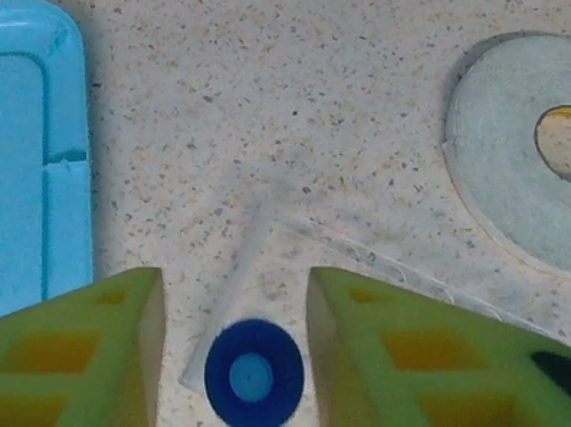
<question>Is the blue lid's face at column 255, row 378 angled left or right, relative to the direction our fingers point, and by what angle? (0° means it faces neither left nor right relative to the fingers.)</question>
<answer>left by 5 degrees</answer>
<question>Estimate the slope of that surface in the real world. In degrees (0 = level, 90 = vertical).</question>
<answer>11 degrees</answer>
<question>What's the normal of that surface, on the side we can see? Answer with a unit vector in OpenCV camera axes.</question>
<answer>(0.02, -0.10, -1.00)</answer>
